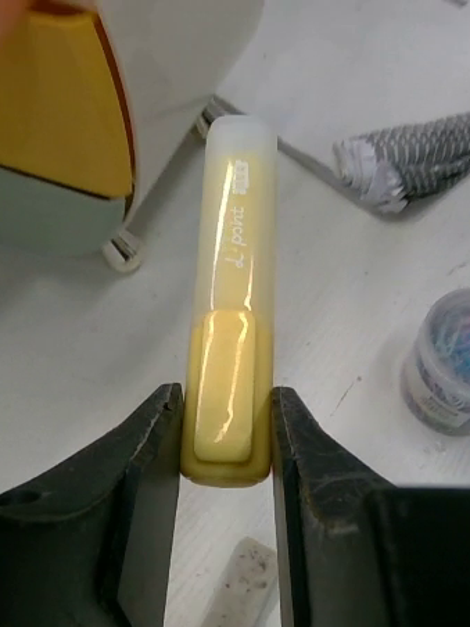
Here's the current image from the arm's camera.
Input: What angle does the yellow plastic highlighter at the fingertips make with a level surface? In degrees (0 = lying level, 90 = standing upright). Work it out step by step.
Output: Ends: upper 241,116; lower 223,486
Axis, lower to upper (right, down, forward): x=0.04, y=-0.88, z=0.48
Up: x=-0.03, y=-0.51, z=-0.86
Result: 2°
